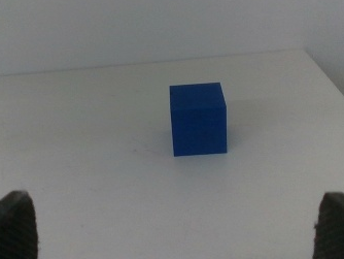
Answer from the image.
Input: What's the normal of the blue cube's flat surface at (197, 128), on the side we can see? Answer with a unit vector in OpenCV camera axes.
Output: x=0.04, y=0.55, z=-0.83
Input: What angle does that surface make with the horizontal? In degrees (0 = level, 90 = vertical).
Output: 87°
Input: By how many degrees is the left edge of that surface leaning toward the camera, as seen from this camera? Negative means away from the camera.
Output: 6
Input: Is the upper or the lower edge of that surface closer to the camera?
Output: Upper
